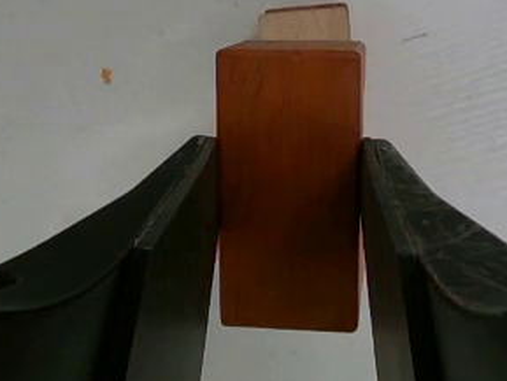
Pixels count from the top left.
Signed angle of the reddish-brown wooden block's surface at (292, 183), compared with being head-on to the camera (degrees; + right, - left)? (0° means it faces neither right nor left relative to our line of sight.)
-8

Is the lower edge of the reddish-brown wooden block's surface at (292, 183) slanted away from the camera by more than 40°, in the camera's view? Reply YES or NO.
NO

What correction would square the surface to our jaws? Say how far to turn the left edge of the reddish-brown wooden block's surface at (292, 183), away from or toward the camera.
turn it 5° toward the camera

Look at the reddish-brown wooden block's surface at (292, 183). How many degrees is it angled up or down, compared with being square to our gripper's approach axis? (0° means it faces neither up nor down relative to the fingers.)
42° up

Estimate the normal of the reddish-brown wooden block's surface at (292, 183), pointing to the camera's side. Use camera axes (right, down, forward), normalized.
[-0.18, 0.31, -0.93]

